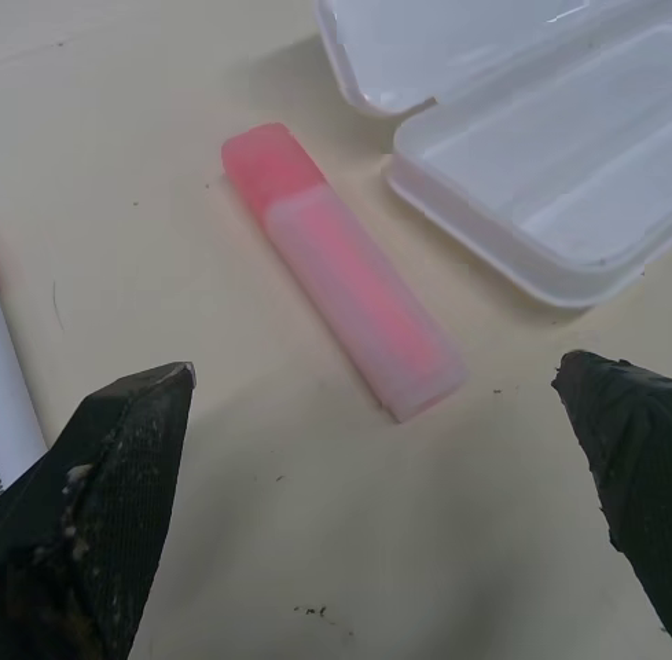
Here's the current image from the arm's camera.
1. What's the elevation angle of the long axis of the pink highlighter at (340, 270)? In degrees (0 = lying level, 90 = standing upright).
5°
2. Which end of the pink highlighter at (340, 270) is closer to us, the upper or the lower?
The lower end
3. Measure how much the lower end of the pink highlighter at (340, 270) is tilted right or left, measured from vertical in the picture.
35° right
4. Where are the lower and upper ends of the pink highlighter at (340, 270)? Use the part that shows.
(434, 403) and (241, 130)
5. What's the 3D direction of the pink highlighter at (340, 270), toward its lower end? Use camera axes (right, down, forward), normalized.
(0.51, 0.77, -0.37)
